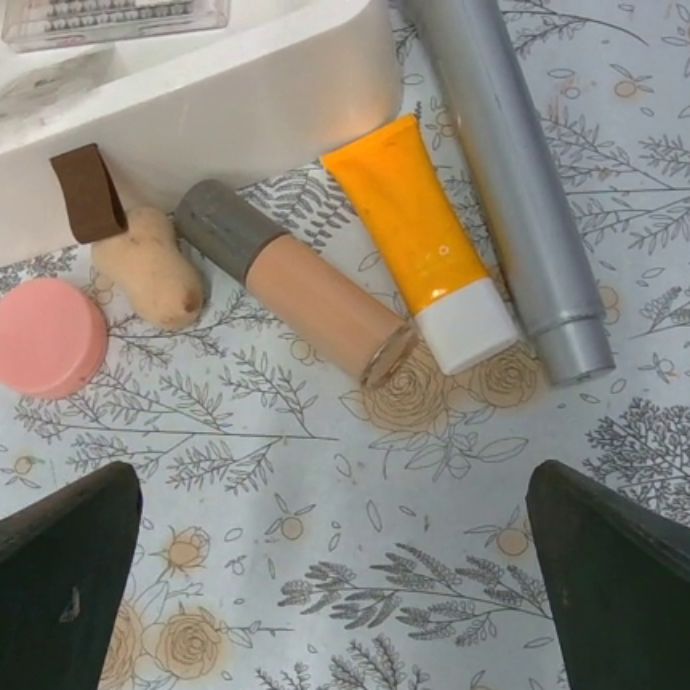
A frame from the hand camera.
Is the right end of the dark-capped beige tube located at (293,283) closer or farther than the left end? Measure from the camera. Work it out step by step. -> Ends: right (396,367); left (185,195)
Axis, left to right (right, down, forward): [0.74, 0.61, -0.27]
Result: Closer
